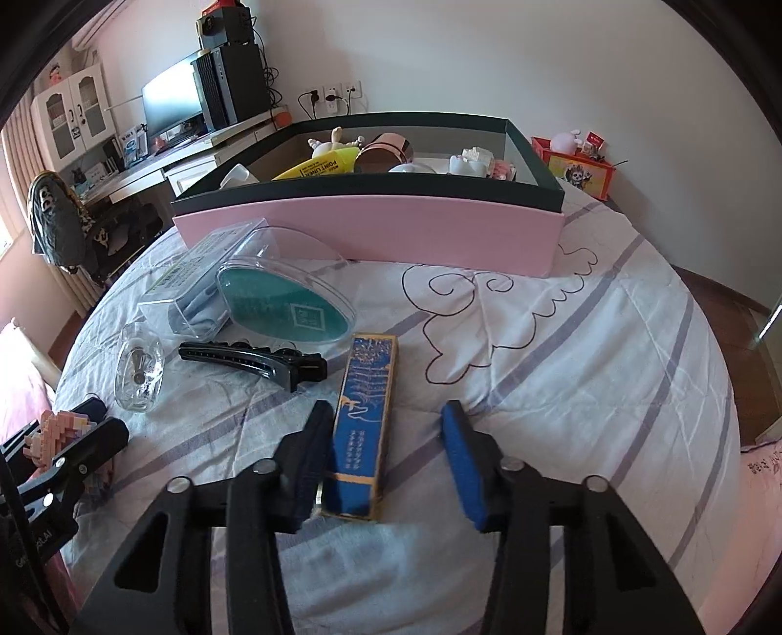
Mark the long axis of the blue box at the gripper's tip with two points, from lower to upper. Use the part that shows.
(346, 518) and (379, 333)
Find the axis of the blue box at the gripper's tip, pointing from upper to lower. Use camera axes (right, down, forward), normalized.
(-0.12, 0.75, -0.65)
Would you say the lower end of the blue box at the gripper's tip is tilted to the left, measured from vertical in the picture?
yes
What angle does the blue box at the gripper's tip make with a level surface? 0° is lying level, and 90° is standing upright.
2°
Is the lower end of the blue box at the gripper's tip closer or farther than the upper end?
closer
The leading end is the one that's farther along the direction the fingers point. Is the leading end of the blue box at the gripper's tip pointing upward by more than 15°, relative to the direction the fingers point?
yes
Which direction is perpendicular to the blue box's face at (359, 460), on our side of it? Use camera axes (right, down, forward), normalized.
(-0.06, -0.64, -0.77)
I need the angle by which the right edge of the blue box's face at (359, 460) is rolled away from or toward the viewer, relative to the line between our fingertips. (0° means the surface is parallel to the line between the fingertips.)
toward the viewer by 4°
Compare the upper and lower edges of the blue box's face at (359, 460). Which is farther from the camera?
the upper edge
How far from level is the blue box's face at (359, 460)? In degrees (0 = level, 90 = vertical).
4°
